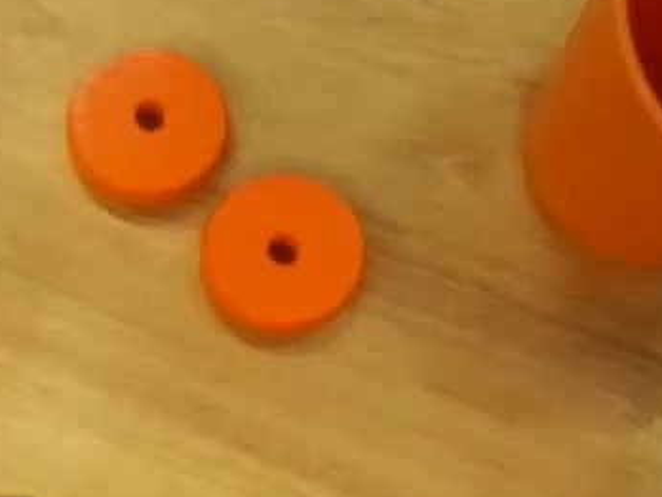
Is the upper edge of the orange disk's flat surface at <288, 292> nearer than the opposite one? No.
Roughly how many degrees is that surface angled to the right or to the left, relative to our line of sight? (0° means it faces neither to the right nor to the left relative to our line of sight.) 9° to the right.
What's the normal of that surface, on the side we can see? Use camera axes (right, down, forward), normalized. (0.18, -0.26, -0.95)
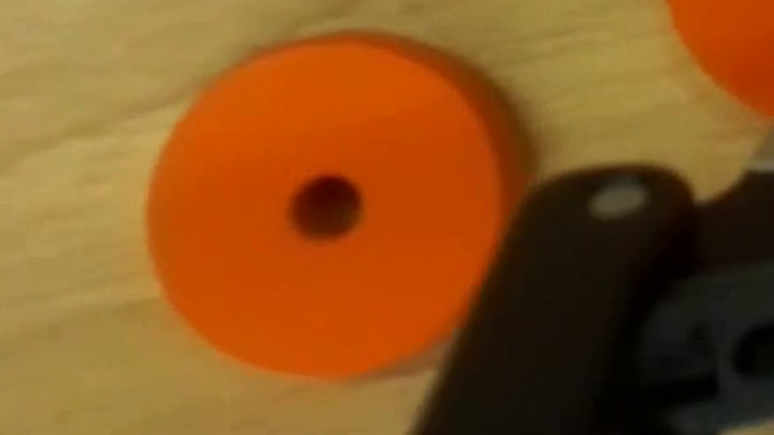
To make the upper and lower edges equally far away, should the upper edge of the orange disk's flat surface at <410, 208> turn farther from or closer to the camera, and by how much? Turn it 8° farther from the camera.
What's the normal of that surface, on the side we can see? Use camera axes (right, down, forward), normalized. (-0.26, 0.14, -0.95)
